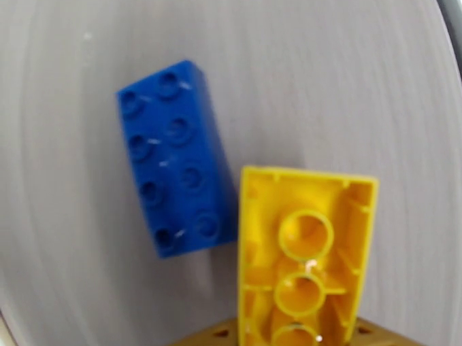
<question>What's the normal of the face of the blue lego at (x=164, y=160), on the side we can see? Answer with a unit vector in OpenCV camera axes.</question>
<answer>(-0.17, 0.07, -0.98)</answer>
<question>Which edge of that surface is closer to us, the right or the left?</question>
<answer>Right.</answer>
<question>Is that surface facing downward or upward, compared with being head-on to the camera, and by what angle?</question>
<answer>Down by 2°.</answer>
